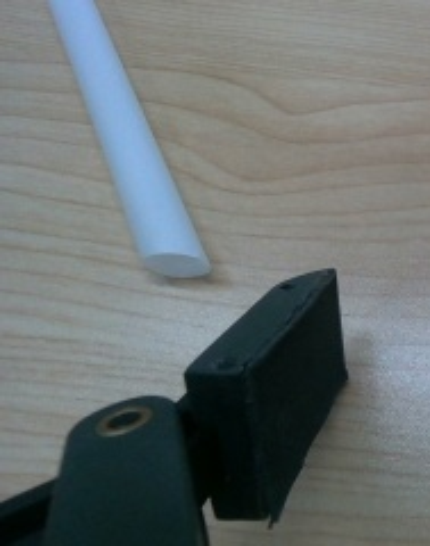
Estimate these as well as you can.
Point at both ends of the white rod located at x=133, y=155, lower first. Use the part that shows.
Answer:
x=183, y=281 and x=69, y=0
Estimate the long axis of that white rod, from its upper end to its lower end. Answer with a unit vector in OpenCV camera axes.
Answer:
[0.29, 0.73, -0.62]
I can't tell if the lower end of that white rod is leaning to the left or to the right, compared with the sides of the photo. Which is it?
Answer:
Right
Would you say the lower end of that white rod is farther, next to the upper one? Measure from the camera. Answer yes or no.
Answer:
No
